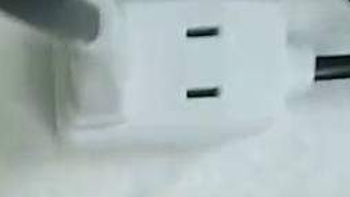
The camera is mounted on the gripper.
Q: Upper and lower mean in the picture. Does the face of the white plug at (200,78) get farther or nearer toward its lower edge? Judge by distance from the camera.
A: nearer
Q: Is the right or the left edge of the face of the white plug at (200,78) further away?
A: the right edge
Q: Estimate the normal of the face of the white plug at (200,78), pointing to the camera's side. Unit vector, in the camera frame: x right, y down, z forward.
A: x=0.19, y=-0.23, z=-0.95
